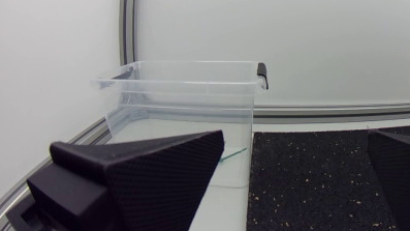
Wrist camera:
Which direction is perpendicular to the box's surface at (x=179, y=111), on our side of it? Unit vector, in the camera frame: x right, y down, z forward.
x=-0.22, y=0.63, z=-0.74

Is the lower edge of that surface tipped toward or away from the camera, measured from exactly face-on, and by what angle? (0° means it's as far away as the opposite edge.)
40 degrees away from the camera

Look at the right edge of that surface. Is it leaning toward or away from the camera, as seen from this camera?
toward the camera

